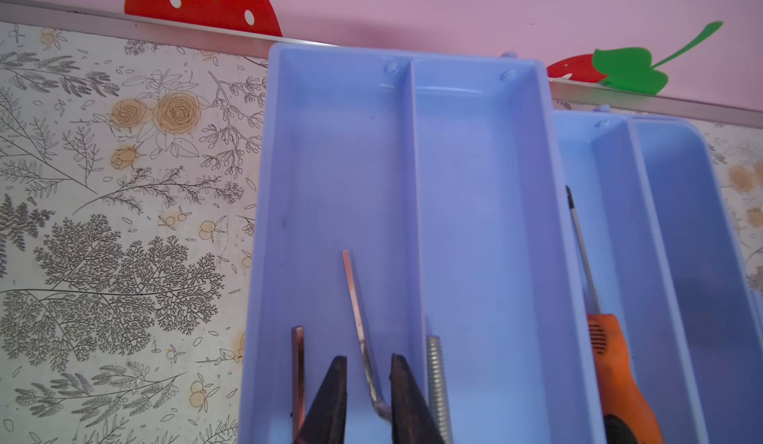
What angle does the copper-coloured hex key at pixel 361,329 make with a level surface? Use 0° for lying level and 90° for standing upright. 1°
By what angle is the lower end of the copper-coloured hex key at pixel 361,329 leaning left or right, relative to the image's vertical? 12° right
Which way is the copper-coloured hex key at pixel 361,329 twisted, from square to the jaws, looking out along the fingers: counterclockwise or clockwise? Counterclockwise
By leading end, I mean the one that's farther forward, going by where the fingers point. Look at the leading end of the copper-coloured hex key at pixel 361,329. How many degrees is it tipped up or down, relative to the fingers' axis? 53° up
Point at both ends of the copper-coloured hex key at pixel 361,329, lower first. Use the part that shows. 382,425 and 344,250
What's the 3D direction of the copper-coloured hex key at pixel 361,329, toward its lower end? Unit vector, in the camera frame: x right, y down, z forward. x=0.25, y=0.96, z=-0.14
